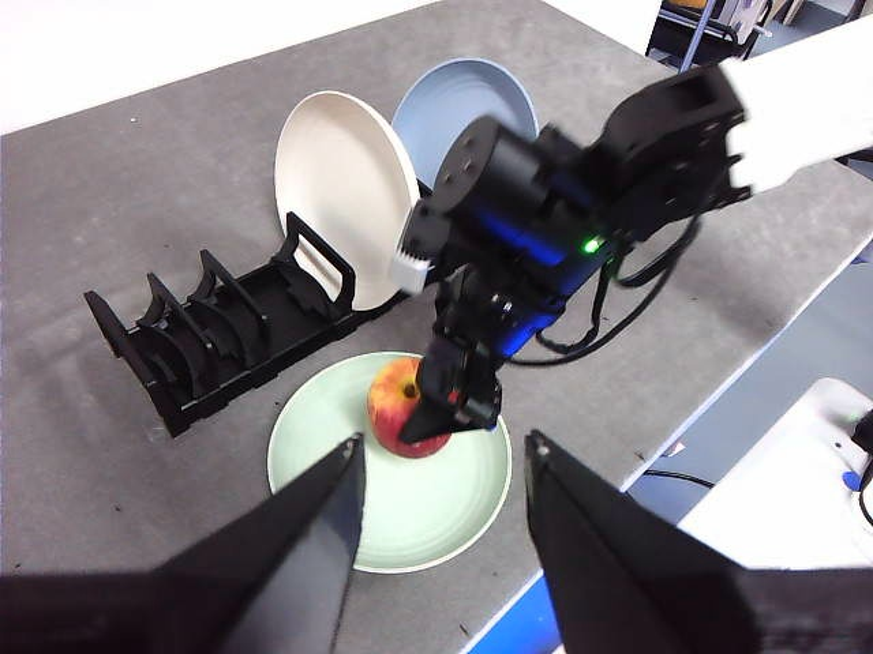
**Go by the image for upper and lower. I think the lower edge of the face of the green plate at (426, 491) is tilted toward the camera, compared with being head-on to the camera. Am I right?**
Yep.

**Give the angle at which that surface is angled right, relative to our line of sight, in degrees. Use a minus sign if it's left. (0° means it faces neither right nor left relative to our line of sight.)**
1

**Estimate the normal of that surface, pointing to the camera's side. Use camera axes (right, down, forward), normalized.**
(0.04, -0.63, -0.77)

